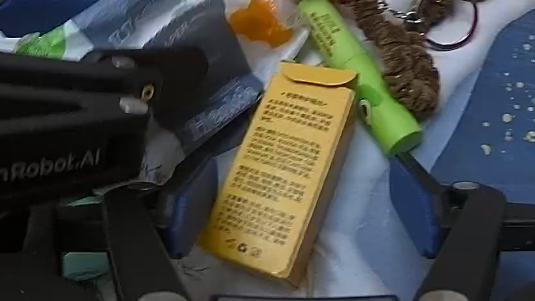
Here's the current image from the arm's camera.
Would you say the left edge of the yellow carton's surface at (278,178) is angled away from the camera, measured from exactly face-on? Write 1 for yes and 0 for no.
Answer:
1
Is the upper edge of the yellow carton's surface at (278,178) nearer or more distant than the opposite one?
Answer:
More distant
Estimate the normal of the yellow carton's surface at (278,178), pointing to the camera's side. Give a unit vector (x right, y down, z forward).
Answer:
x=-0.15, y=-0.36, z=-0.92
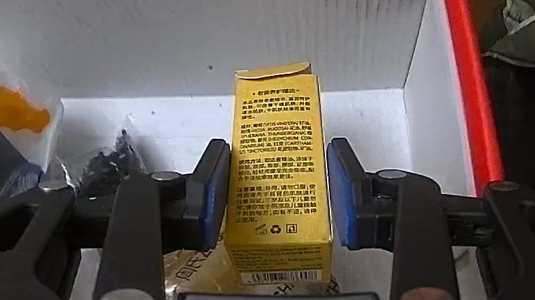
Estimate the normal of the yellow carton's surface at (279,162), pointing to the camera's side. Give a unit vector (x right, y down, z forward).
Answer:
x=-0.11, y=-0.63, z=-0.76
